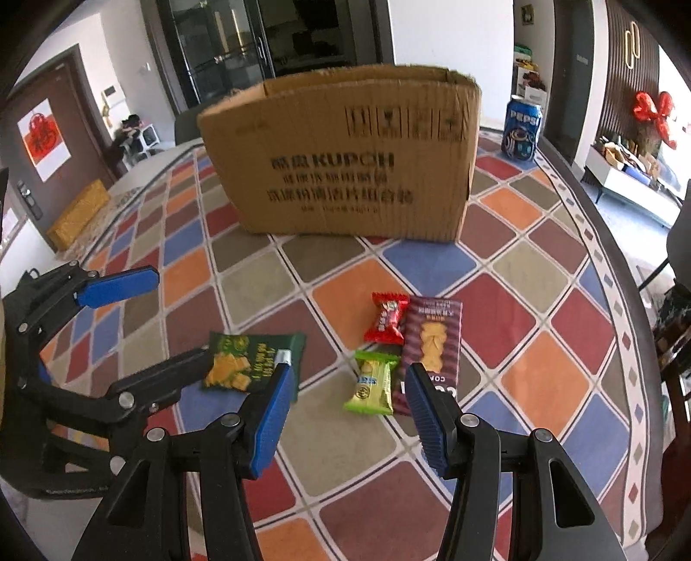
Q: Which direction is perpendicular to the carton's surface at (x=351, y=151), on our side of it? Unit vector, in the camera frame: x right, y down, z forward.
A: x=-0.21, y=0.79, z=-0.58
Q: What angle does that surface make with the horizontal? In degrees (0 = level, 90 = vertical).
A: 89 deg
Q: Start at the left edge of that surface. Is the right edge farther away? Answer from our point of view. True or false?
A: false
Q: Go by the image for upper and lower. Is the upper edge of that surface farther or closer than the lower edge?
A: closer
